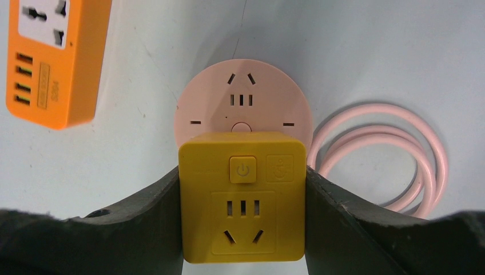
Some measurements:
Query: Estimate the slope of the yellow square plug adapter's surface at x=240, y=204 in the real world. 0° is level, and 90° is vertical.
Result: 18 degrees.
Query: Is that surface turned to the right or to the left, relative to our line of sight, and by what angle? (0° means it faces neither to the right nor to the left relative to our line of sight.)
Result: 0 degrees.
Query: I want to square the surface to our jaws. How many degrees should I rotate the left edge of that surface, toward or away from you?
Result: Turn it 1 degree away from me.
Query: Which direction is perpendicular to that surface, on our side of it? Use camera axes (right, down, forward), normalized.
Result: x=0.01, y=-0.04, z=-1.00
